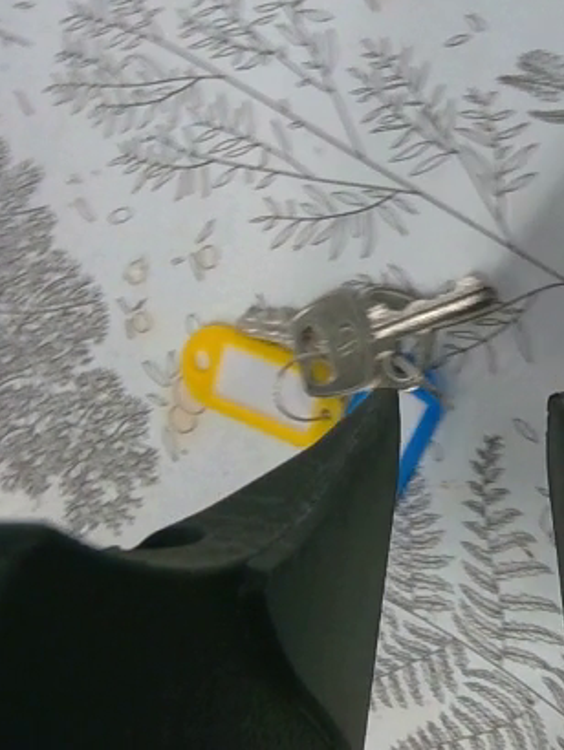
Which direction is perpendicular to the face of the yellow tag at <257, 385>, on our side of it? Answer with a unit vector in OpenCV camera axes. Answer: [-0.55, 0.16, -0.82]
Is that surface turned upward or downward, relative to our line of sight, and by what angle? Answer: Downward by 12°
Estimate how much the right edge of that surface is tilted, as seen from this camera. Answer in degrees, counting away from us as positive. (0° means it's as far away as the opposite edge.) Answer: -35
